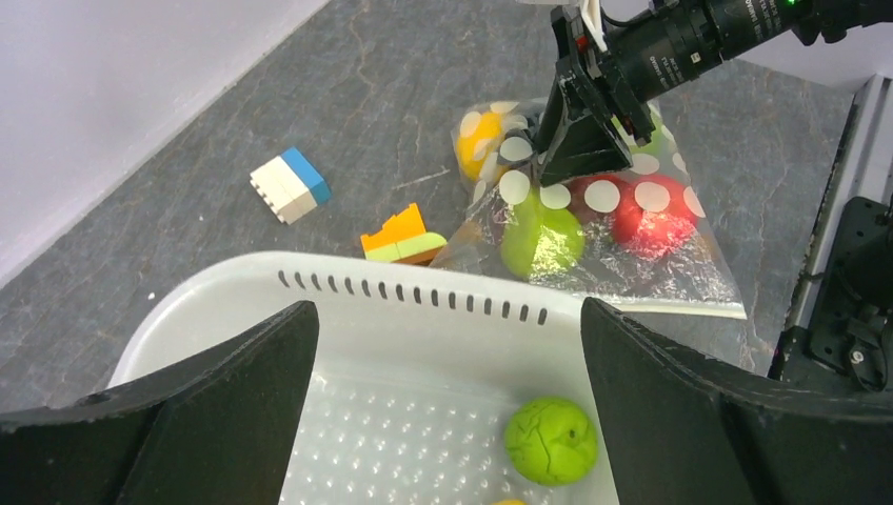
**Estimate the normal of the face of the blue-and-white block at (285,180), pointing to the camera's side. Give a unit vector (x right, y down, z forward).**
x=-0.06, y=-0.44, z=-0.89

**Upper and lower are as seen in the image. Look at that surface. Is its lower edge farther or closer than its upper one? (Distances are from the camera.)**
closer

